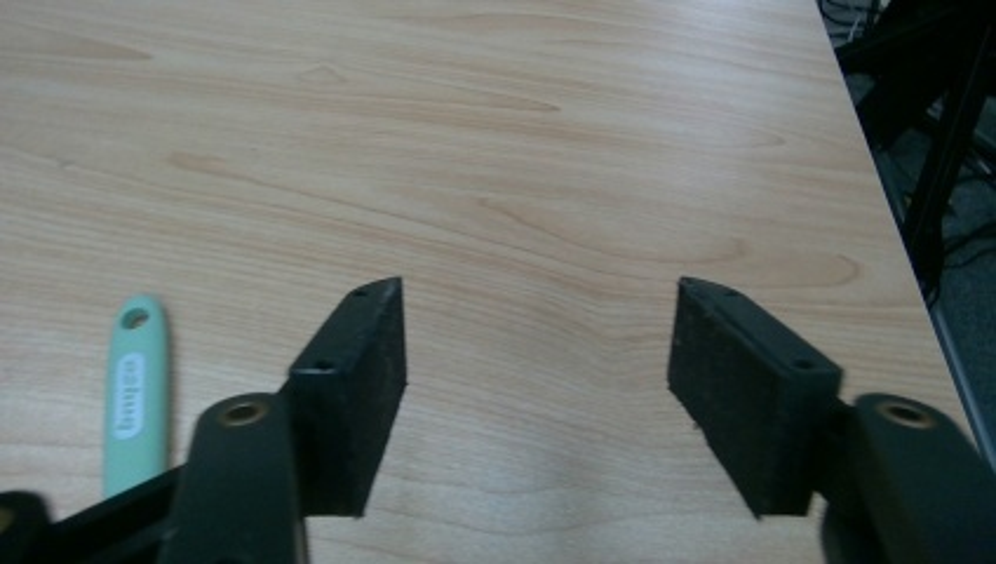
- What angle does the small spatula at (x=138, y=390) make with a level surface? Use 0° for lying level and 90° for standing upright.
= 2 degrees
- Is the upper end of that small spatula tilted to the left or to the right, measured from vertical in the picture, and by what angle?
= To the right by 2 degrees
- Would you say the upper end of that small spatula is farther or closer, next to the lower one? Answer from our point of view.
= Farther
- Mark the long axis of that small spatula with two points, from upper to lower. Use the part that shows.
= (x=141, y=294) and (x=134, y=492)
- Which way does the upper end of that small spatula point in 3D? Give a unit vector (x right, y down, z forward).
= [-0.32, -0.81, 0.50]
